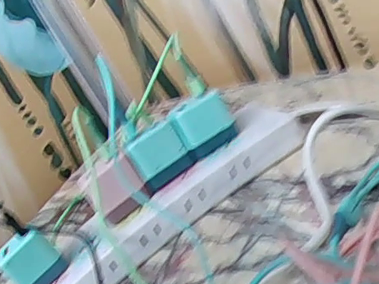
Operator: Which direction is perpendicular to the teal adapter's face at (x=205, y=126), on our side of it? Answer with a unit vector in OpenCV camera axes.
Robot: x=0.31, y=0.13, z=-0.94
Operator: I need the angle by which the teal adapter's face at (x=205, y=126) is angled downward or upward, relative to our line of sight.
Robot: 6° down
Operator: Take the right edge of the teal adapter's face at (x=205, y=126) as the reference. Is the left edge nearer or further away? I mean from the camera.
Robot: nearer
